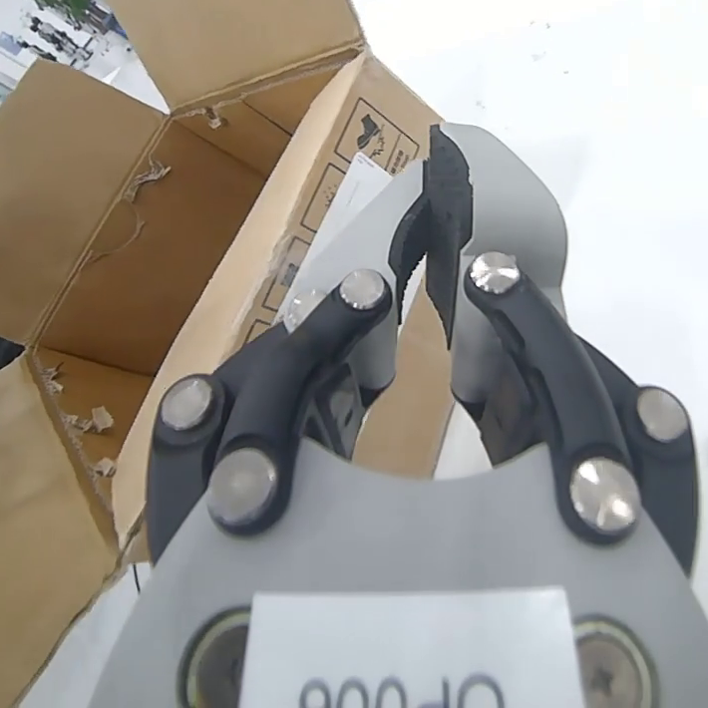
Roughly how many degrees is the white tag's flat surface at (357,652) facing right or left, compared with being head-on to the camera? 5 degrees left
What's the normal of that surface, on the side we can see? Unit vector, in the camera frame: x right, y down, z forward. (-0.10, -0.54, -0.83)
